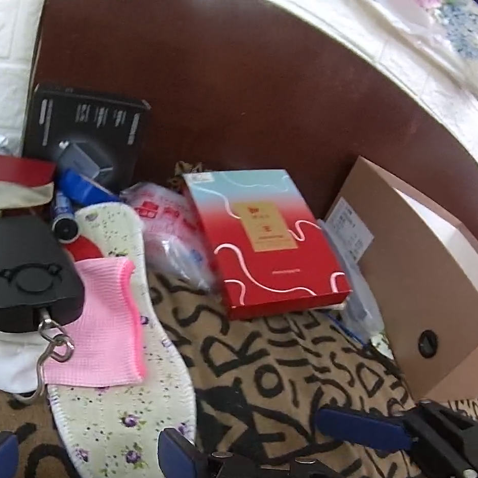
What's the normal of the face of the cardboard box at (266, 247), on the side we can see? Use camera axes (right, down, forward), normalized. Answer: x=0.21, y=-0.65, z=-0.73
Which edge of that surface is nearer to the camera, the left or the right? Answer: left
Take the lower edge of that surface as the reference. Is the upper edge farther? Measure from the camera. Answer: yes
